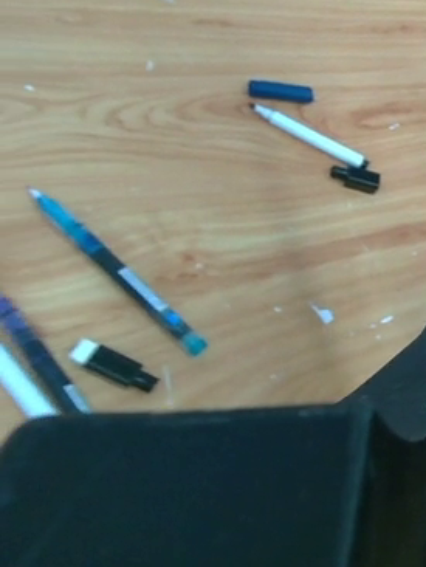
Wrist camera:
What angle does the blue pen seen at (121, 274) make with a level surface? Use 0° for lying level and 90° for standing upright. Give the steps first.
Ends: right (202, 350); left (30, 188)
Axis, left to right (right, down, forward): (0.68, 0.72, -0.14)
Up: (0.15, -0.30, -0.94)
Result: 1°
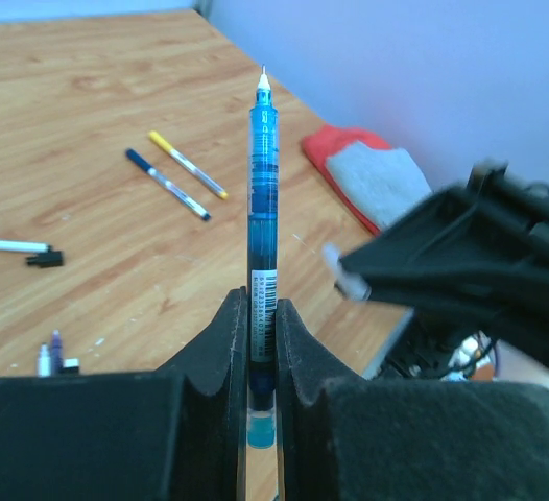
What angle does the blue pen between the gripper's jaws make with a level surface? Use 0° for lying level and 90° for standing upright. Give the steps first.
Ends: upper (265, 67); lower (261, 447)
Axis, lower to upper (right, down, forward): (0.01, -1.00, -0.03)
Up: (0.39, -0.58, -0.71)
Result: 37°
